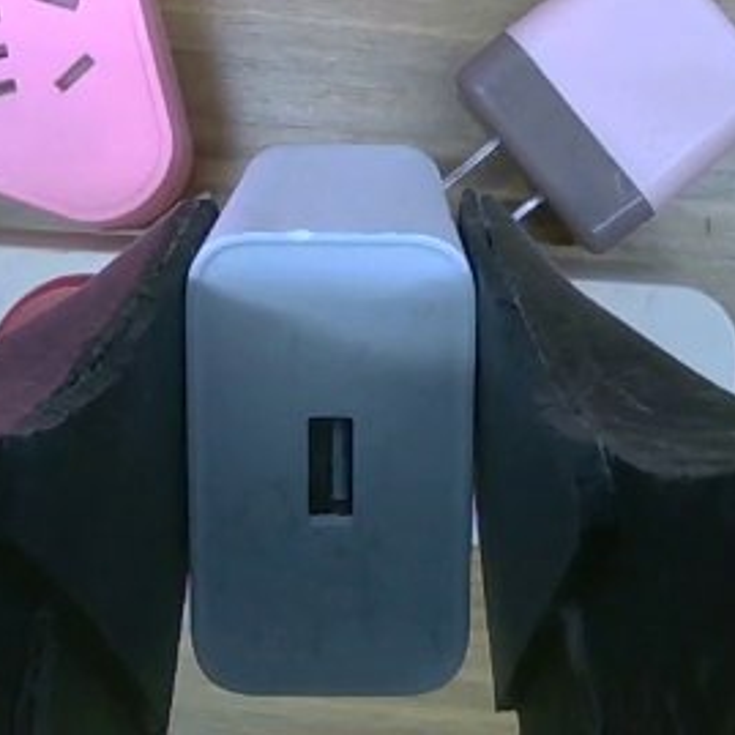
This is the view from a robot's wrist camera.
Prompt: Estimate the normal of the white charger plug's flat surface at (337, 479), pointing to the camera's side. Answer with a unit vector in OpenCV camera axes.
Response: x=-0.04, y=0.19, z=-0.98

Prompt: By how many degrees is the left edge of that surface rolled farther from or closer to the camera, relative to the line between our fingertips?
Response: farther from the camera by 1 degree

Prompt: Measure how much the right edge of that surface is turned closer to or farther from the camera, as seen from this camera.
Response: closer to the camera by 4 degrees

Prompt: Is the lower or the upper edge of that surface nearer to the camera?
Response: the upper edge

